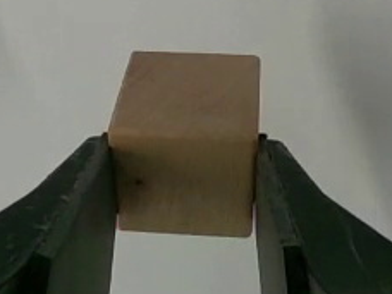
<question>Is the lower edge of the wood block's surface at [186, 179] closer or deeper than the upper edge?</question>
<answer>deeper</answer>
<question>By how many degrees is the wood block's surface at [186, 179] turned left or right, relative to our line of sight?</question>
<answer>left by 7 deg</answer>
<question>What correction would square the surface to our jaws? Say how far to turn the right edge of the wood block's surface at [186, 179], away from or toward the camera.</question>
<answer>turn it away from the camera by 4 deg</answer>
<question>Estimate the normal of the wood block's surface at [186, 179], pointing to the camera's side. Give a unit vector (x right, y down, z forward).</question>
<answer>x=-0.08, y=0.63, z=-0.78</answer>
